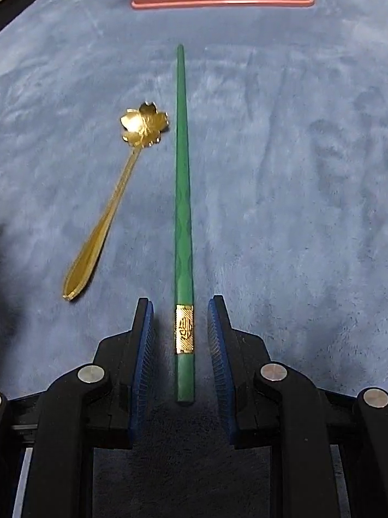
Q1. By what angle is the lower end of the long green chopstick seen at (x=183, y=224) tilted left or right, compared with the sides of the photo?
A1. Right by 1 degree

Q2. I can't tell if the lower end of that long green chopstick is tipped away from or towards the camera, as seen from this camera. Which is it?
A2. Towards the camera

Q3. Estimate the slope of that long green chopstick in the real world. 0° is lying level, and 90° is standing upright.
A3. 1 degree

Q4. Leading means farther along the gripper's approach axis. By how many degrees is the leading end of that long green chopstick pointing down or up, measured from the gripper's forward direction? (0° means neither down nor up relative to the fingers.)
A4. Up by 44 degrees

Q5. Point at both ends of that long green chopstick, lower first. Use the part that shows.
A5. (x=185, y=404) and (x=180, y=44)

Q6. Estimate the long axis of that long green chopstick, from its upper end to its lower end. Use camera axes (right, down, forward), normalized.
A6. [0.03, 0.90, -0.43]

